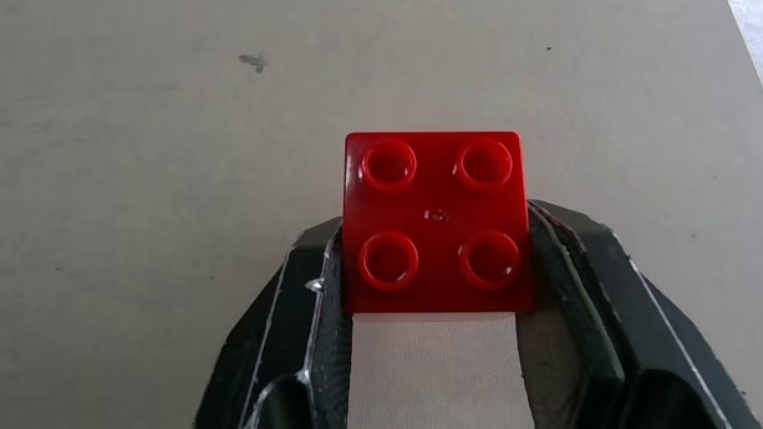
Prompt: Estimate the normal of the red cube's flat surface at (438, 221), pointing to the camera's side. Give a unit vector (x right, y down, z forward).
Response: x=-0.06, y=-0.17, z=-0.98

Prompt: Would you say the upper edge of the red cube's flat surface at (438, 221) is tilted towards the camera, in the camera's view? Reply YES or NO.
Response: NO

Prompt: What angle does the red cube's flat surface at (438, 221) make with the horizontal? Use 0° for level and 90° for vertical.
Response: 12°

